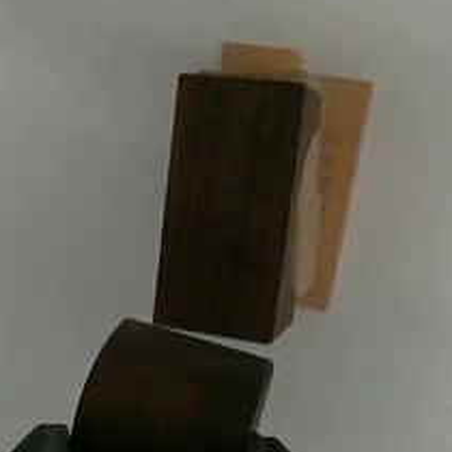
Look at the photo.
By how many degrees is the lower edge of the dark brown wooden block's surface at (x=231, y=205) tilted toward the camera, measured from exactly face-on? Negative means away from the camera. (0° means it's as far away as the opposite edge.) -1
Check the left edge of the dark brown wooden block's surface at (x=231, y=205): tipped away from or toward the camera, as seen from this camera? away
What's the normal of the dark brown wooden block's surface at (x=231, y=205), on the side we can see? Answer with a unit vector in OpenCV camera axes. [-0.24, 0.05, -0.97]
